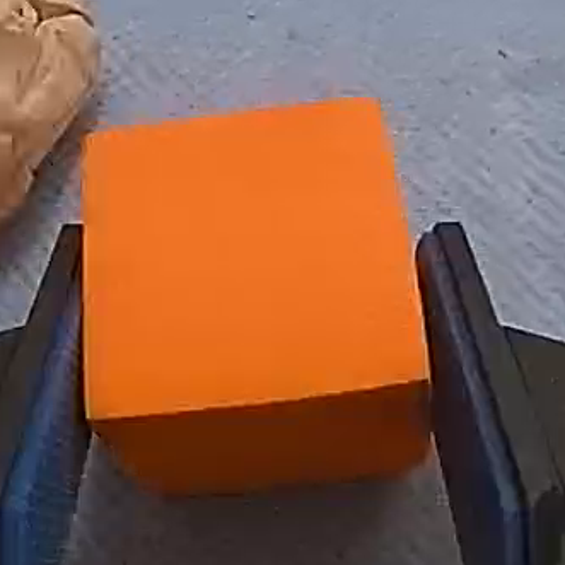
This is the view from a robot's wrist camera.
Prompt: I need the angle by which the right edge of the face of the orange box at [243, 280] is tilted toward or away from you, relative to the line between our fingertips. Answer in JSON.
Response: {"direction": "toward", "degrees": 11}

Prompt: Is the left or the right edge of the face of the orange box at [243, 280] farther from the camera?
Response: left

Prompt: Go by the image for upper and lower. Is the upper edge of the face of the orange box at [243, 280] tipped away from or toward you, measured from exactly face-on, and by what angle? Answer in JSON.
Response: {"direction": "away", "degrees": 26}

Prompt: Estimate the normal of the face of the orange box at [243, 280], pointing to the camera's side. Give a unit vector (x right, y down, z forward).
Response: x=-0.17, y=-0.42, z=-0.89

